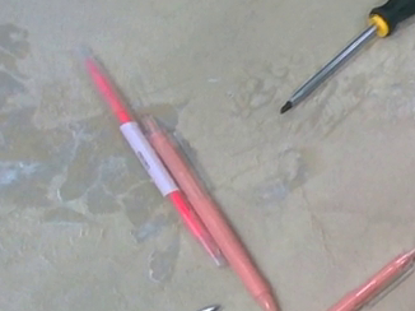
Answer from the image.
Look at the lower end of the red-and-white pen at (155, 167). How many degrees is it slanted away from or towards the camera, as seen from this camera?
Towards by 22 degrees.
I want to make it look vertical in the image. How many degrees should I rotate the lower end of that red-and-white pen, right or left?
Turn it left by 33 degrees.
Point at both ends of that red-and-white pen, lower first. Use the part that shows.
(220, 266) and (77, 48)
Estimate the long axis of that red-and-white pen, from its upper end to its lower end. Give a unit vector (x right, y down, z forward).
(0.44, 0.83, -0.35)
